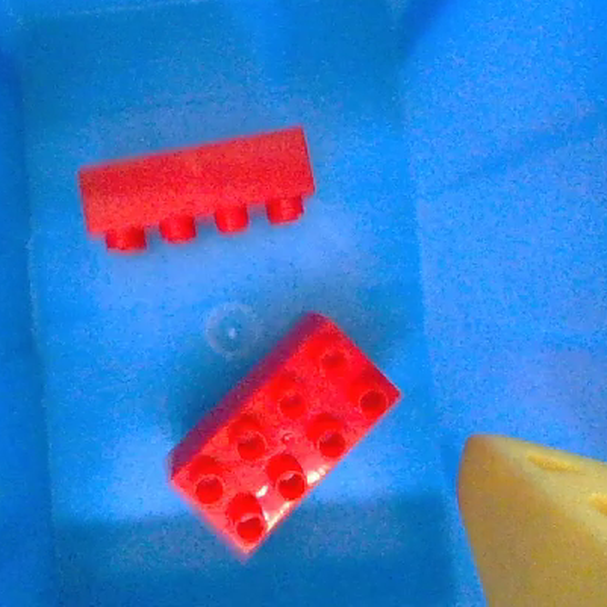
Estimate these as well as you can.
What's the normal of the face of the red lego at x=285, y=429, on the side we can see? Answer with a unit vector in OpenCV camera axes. (0.13, 0.02, -0.99)
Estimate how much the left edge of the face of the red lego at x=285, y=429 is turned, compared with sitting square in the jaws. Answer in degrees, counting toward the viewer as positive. -1
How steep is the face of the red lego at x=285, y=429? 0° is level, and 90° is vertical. 2°.
